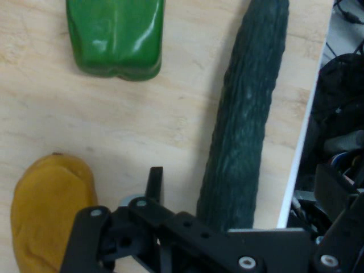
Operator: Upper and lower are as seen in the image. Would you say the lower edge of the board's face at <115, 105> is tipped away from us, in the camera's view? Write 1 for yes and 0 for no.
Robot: 0
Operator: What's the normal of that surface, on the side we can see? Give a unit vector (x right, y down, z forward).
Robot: (0.09, -0.12, -0.99)
